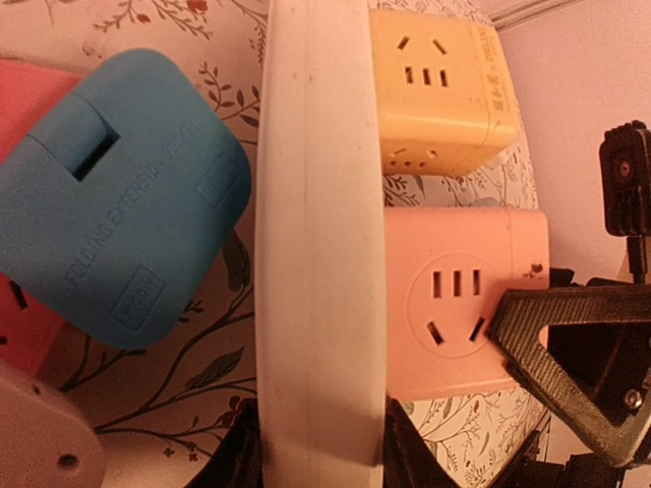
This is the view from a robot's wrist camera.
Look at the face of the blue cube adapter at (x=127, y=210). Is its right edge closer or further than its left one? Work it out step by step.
Normal (right, down, forward): (0.77, 0.01, -0.64)
Result: further
